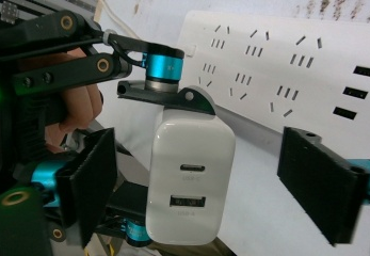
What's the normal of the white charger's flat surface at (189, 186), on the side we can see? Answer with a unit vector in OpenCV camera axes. x=0.04, y=0.23, z=-0.97
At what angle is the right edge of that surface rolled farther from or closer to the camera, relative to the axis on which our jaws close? 1° closer
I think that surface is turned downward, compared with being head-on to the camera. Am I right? yep
